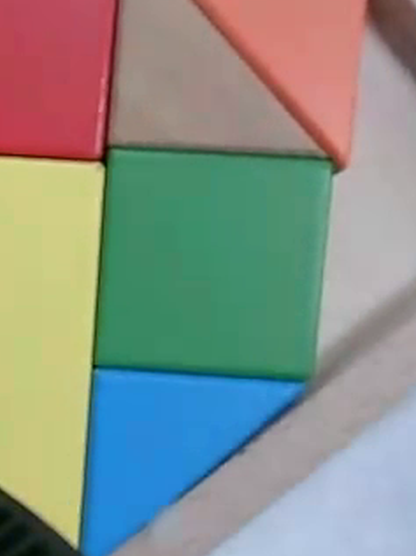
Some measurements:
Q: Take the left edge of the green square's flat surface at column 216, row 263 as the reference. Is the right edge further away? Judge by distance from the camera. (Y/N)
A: Y
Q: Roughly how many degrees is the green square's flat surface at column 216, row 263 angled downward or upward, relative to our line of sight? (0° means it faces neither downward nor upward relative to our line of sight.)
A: 2 deg down
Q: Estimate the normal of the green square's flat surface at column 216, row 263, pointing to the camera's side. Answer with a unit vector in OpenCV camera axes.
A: [0.30, 0.05, -0.95]
